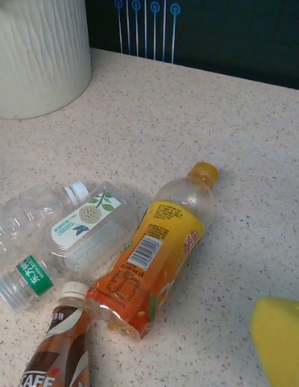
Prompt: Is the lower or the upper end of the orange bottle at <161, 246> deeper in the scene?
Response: upper

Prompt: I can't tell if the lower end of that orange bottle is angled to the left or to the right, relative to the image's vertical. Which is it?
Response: left

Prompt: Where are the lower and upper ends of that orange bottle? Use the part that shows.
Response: <109, 327> and <211, 165>

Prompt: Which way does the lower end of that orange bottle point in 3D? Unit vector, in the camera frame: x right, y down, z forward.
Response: (-0.48, 0.67, -0.57)

